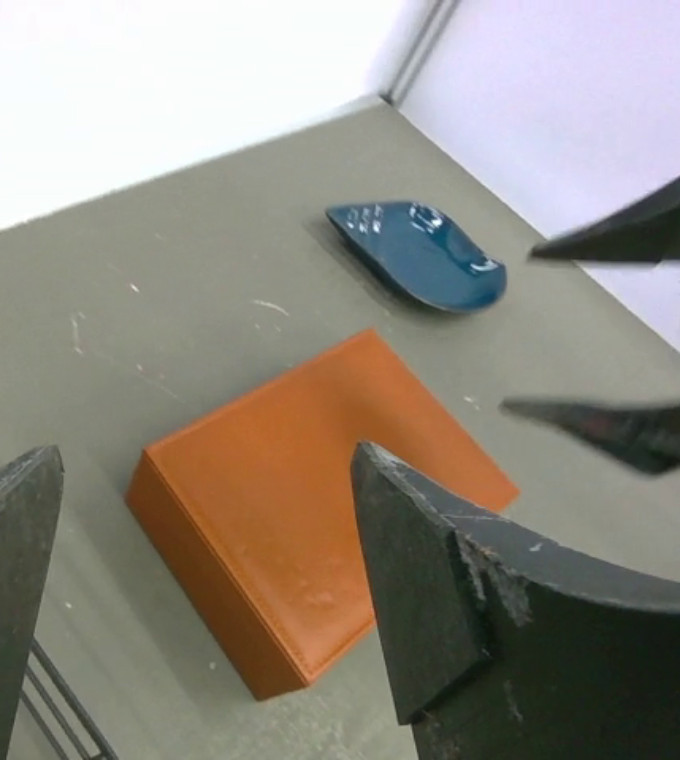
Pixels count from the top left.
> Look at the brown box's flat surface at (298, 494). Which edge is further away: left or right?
Right.
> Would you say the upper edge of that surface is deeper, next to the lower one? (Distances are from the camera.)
Yes.
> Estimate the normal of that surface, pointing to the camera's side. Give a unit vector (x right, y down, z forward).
(0.41, -0.54, -0.74)
